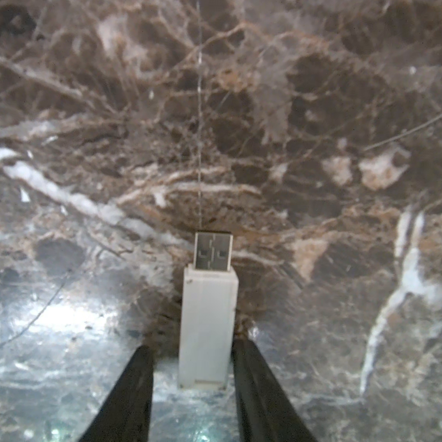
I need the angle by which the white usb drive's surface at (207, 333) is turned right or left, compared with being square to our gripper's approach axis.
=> right by 1 degree
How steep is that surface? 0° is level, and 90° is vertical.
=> 2 degrees
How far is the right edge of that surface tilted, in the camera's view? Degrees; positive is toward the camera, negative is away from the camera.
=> -3
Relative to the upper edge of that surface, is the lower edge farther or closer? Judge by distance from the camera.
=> farther
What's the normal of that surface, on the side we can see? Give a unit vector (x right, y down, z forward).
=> x=0.10, y=0.24, z=-0.97
